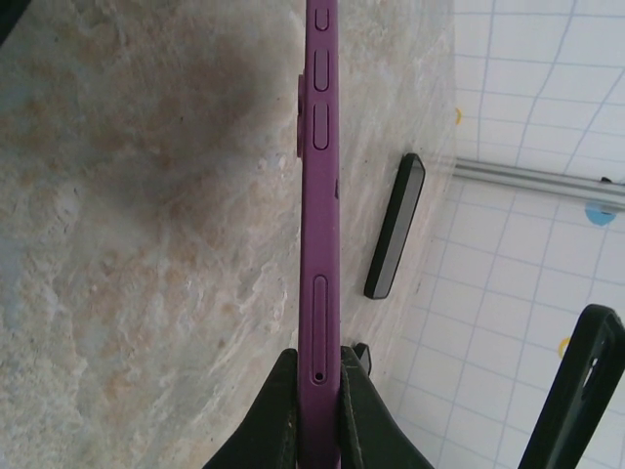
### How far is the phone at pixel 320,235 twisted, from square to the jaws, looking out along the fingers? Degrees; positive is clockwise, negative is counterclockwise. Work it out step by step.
Ends: upper 321,0; lower 318,468
Axis, lower to upper (right, down, forward): x=0.01, y=-0.97, z=0.24
Fingers: x=0.00, y=-0.46, z=0.89
Result: 1

